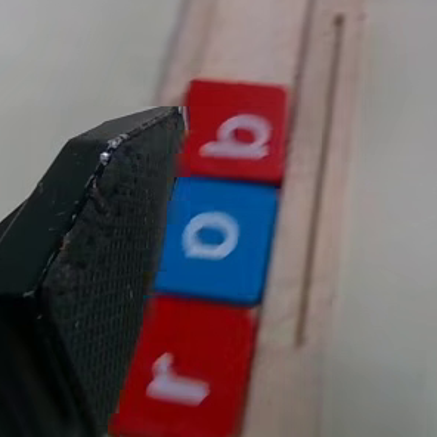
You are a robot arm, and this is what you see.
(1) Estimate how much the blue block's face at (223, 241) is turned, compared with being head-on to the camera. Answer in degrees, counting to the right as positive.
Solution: -4
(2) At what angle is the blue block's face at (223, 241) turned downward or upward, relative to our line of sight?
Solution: Up by 18 degrees.
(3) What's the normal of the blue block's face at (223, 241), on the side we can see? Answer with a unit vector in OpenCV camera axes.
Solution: [-0.08, -0.34, -0.94]
